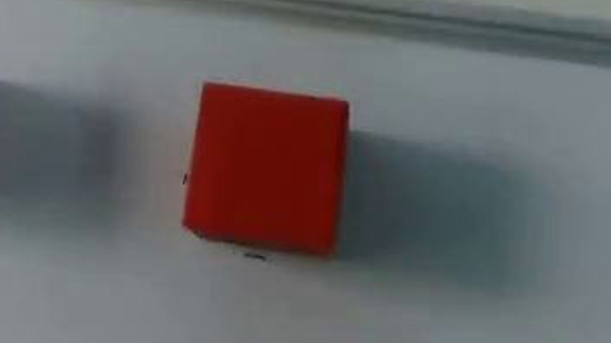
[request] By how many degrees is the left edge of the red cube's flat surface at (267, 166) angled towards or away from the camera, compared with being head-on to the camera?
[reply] away by 5 degrees
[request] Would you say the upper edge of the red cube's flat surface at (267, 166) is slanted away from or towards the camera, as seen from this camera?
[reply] away
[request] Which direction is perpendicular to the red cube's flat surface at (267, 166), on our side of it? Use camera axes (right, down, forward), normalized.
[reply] [-0.05, -0.15, -0.99]
